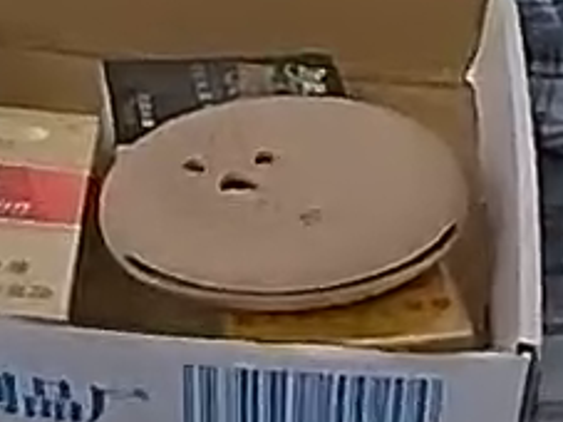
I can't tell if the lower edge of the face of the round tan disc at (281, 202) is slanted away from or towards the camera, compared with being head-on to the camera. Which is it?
Towards the camera

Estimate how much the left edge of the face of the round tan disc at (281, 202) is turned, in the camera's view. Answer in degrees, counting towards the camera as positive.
-5

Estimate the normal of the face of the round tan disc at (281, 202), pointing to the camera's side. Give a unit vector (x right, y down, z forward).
[-0.05, -0.81, -0.58]

